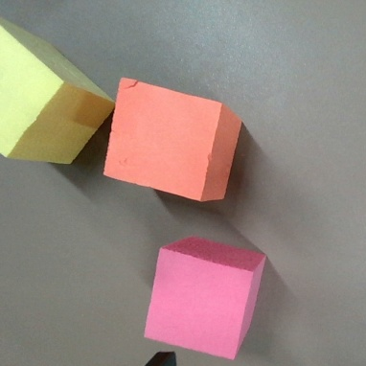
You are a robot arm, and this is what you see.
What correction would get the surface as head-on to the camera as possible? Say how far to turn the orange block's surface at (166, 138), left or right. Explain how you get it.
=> Normal (right, down, forward): x=-0.35, y=-0.01, z=-0.94
Result: Turn it 23° right
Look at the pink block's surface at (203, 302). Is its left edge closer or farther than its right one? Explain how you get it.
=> Normal (right, down, forward): x=-0.34, y=-0.02, z=-0.94
Result: Farther
